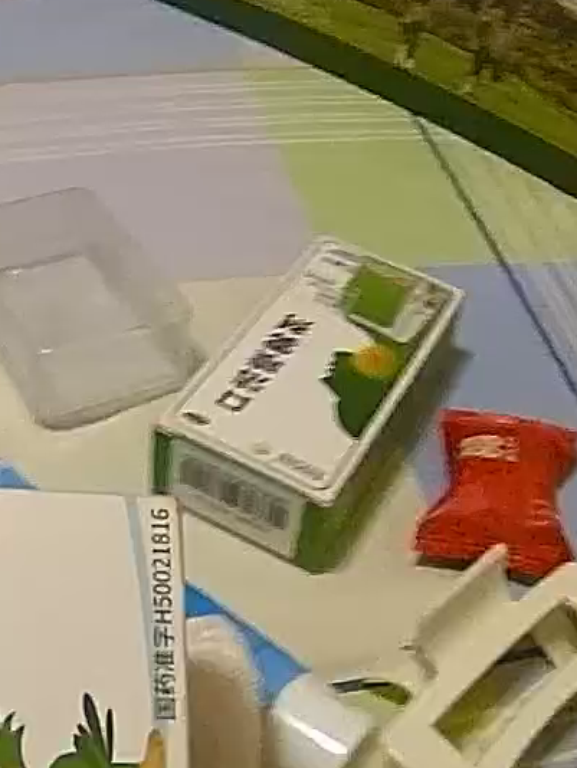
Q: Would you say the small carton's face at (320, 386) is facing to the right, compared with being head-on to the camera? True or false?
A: True
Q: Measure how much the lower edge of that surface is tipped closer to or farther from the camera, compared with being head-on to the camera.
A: 47° closer
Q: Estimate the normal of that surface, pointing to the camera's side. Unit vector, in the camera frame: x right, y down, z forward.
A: x=0.13, y=-0.72, z=-0.68
